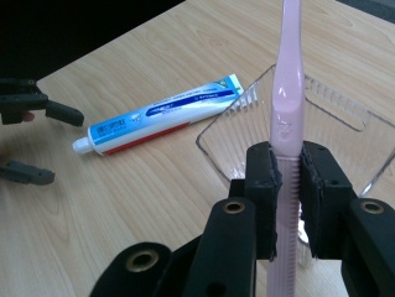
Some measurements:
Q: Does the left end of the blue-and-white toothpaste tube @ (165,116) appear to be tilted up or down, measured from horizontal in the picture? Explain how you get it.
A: Ends: left (75,151); right (241,87)
Result: Down.
